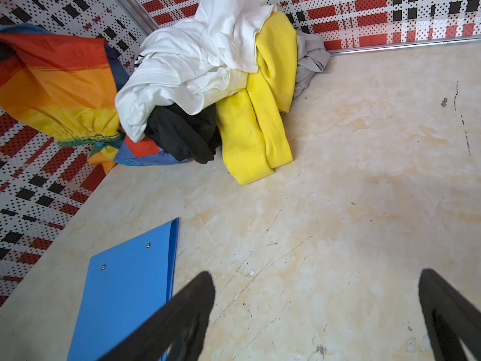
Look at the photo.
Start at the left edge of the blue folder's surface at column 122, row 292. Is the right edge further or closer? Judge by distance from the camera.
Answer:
closer
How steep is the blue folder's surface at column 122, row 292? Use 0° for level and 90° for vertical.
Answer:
1°
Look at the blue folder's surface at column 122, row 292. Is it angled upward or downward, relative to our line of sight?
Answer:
upward
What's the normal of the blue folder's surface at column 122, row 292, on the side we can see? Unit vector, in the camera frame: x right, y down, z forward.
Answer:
(-0.53, -0.47, -0.70)
